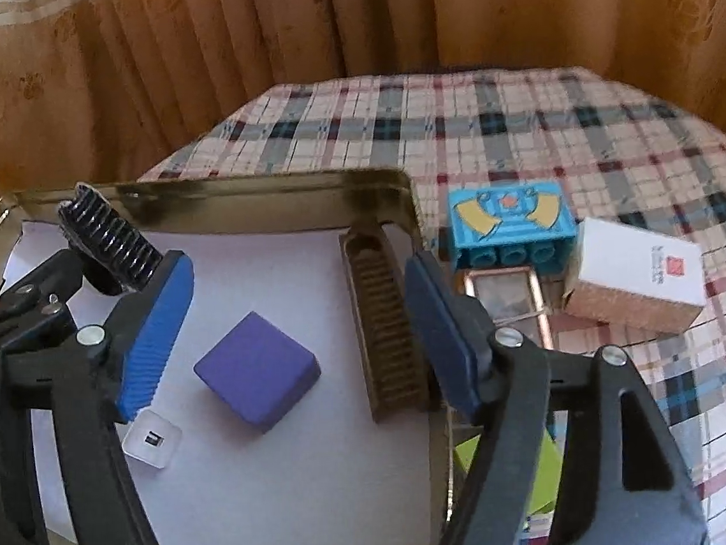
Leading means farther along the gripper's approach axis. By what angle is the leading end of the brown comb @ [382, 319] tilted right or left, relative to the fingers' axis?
4 degrees left
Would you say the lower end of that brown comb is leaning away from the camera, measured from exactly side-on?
No
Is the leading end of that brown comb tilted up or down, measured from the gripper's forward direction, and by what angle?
23 degrees up
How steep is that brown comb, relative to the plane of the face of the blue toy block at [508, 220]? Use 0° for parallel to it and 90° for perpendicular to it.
2 degrees
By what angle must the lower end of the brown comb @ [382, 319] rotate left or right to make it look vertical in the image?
Turn it 12 degrees left
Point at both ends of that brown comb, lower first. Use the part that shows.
[402, 415] and [360, 223]
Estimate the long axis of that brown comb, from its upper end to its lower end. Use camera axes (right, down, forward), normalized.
x=0.18, y=0.81, z=-0.55
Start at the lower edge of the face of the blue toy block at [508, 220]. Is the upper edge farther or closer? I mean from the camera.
Farther
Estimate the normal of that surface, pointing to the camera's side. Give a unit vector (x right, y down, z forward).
x=-0.11, y=-0.57, z=-0.82
